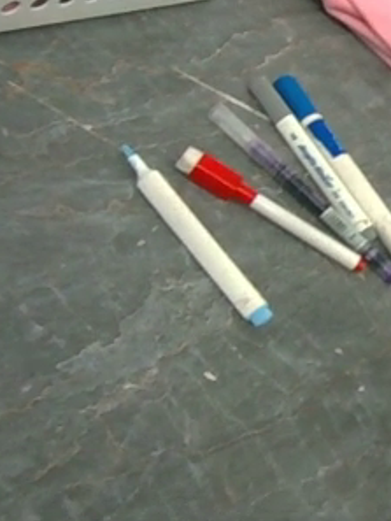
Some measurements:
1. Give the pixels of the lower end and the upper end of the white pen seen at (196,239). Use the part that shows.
(266,323) and (121,147)
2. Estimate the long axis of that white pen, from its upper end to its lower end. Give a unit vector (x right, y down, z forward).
(0.57, 0.77, -0.28)
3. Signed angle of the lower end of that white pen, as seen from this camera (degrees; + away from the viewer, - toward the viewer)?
-18
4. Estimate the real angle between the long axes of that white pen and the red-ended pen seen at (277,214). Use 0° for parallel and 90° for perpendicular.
31 degrees.
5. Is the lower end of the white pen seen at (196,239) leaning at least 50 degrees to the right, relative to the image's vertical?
No.
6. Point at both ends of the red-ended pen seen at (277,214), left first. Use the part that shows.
(181,155) and (364,268)
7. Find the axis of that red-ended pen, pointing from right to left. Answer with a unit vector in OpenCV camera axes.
(-0.85, -0.52, -0.10)
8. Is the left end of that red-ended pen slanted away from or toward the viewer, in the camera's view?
Toward.
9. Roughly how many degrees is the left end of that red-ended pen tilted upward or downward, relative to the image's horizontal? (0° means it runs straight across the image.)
Up by 32 degrees.
